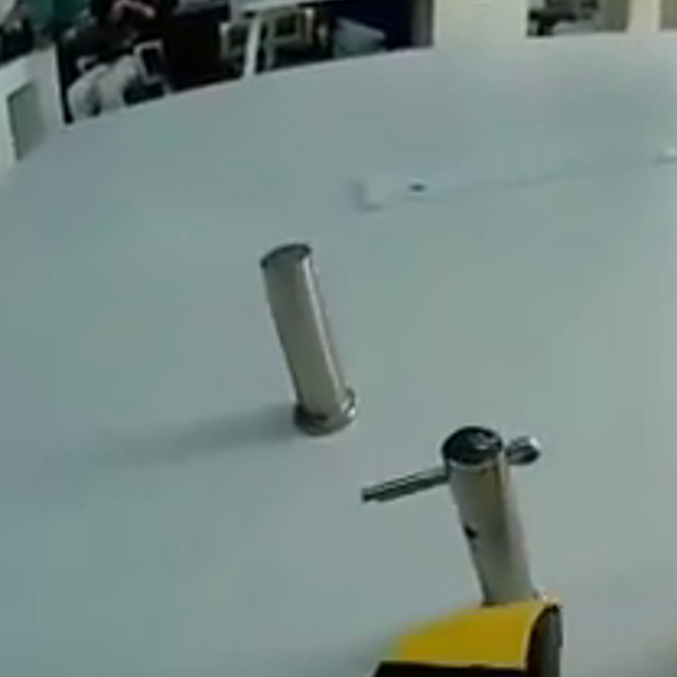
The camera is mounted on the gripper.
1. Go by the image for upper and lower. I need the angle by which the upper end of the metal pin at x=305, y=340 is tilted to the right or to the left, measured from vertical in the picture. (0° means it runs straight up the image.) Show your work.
Ends: upper x=280, y=247; lower x=335, y=431
Result: 17° left
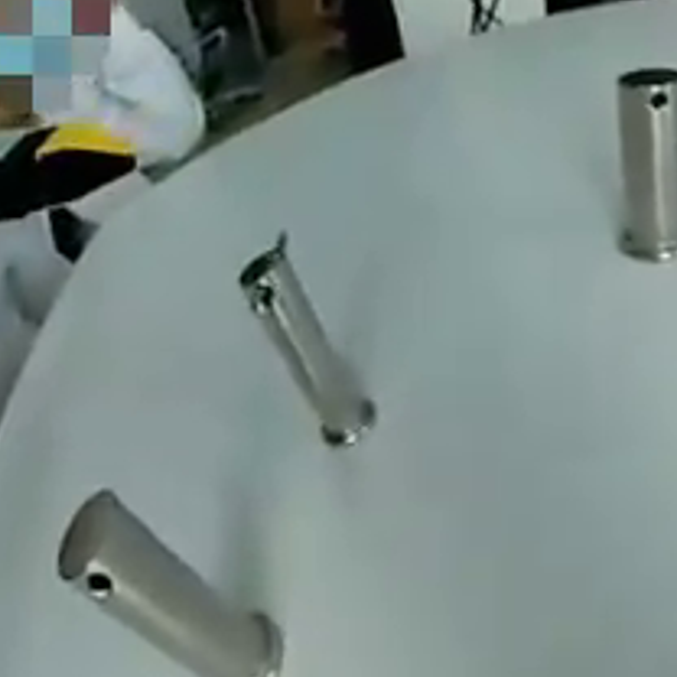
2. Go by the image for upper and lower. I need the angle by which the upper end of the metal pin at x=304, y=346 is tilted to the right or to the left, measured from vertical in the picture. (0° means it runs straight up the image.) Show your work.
Ends: upper x=255, y=255; lower x=359, y=437
Result: 30° left
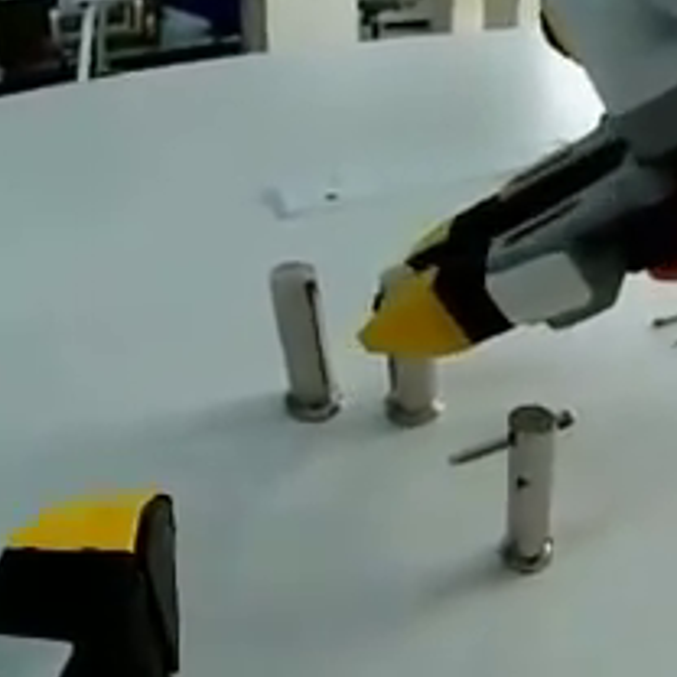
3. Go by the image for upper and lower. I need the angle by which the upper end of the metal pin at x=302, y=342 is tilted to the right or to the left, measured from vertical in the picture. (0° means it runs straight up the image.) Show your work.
Ends: upper x=291, y=261; lower x=315, y=422
Result: 8° left
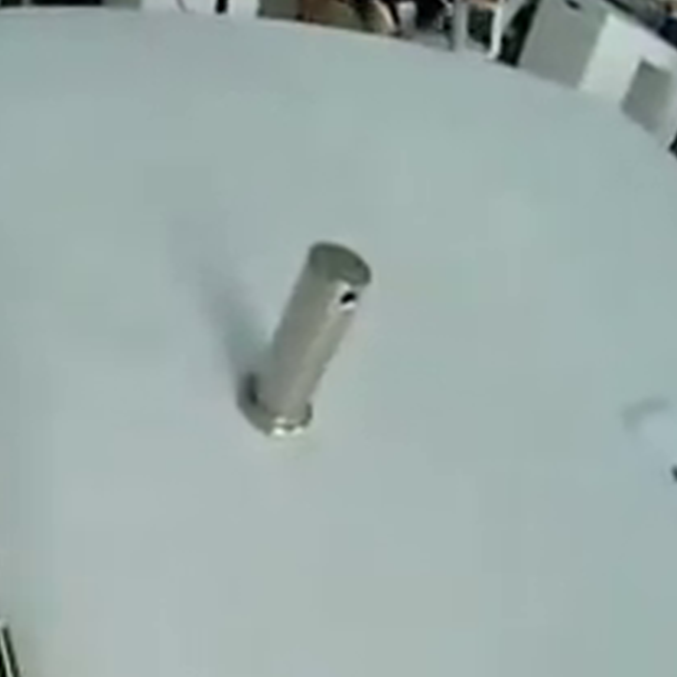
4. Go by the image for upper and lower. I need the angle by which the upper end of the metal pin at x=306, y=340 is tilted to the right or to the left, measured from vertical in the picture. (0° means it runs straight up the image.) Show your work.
Ends: upper x=347, y=249; lower x=262, y=429
Result: 25° right
